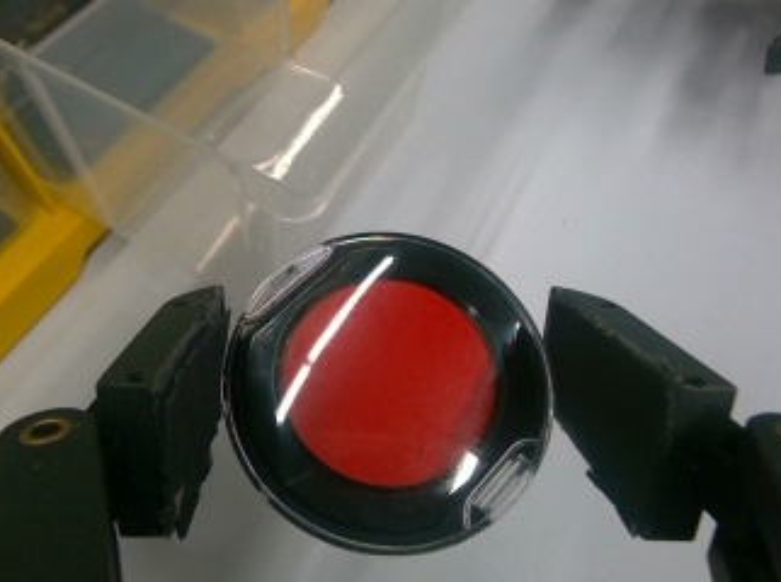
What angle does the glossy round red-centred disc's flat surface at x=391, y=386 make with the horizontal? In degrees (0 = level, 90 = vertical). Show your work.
Normal (right, down, forward): [0.10, -0.35, -0.93]
Up: [0.12, -0.48, -0.87]
Result: 8°
